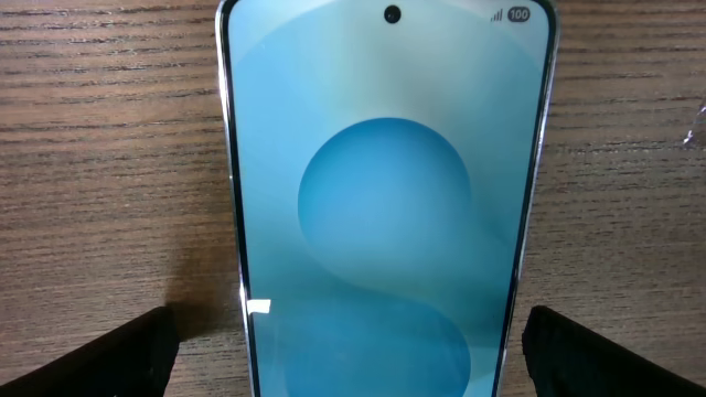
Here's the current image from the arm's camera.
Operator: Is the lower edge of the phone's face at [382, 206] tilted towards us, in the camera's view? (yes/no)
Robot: No
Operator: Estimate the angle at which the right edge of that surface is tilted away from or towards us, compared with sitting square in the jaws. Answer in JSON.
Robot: {"direction": "away", "degrees": 3}
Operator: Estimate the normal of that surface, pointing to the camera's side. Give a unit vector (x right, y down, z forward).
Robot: (0.06, 0.29, -0.95)
